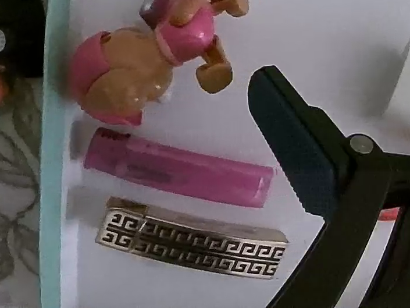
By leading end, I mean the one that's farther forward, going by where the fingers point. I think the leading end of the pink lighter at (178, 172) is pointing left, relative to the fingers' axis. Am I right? Yes
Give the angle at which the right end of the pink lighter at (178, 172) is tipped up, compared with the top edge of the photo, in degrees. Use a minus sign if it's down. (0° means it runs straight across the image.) -13
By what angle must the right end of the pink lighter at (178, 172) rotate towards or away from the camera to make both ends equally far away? Turn it towards the camera by 1°
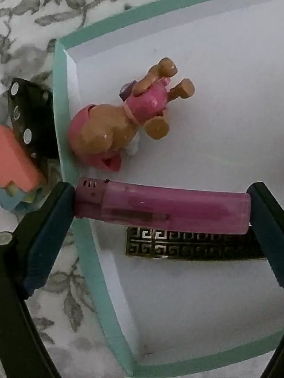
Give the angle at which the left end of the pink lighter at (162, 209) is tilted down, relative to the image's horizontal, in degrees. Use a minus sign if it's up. -6
